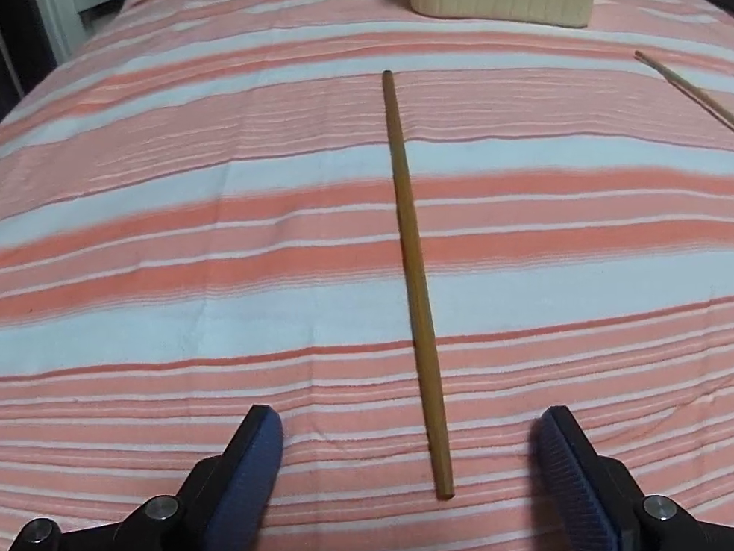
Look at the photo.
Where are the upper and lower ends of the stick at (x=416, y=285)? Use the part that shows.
(x=386, y=71) and (x=445, y=499)

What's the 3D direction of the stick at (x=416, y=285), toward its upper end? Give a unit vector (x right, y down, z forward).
[-0.04, -0.75, 0.66]

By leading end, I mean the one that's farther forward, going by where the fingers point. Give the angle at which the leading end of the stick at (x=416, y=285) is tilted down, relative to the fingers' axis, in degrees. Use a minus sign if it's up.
-36

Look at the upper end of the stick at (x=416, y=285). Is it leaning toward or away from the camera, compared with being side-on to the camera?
away

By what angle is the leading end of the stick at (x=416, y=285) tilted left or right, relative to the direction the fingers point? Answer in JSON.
{"direction": "left", "degrees": 6}

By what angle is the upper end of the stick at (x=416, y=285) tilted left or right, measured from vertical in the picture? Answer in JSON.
{"direction": "left", "degrees": 8}

